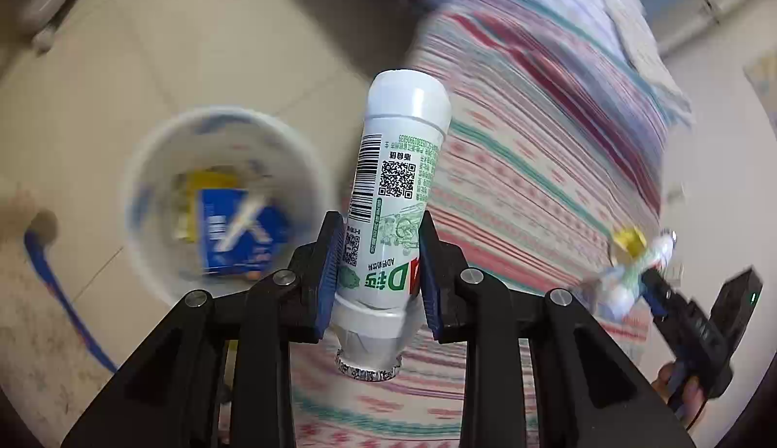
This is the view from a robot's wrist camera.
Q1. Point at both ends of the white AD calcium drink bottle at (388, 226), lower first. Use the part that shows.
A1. (365, 379) and (408, 70)

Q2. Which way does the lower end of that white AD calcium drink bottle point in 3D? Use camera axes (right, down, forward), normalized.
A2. [-0.14, 0.99, -0.01]

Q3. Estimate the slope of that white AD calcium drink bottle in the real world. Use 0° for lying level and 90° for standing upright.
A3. 7 degrees

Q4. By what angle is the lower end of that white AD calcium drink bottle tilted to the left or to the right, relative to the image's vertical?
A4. left by 8 degrees

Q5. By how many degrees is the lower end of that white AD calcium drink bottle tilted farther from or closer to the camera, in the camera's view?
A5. 0 degrees

